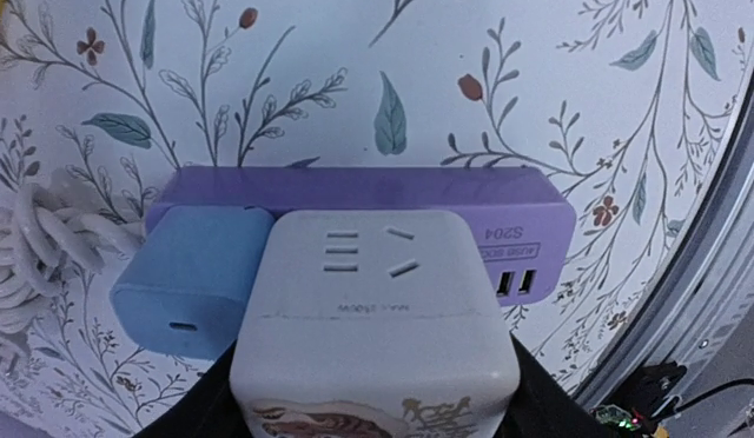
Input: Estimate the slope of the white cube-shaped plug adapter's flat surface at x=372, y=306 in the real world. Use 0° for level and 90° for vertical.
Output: 89°.
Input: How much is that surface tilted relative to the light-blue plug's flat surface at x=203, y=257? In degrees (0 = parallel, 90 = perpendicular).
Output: 2°.
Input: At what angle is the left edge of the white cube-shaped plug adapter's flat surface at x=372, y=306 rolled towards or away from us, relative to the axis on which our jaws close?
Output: 0°.
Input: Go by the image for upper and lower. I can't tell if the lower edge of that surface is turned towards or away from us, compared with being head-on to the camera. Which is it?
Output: Towards.
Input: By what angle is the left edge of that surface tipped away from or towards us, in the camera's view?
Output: Towards by 1°.
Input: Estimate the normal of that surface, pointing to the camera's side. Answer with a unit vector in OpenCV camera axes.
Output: [0.01, -0.84, -0.55]
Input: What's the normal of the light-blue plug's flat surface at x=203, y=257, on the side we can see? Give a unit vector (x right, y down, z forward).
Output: [0.01, -0.82, -0.57]
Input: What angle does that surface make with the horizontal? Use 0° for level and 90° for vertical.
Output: 87°.
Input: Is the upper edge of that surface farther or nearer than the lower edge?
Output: Farther.
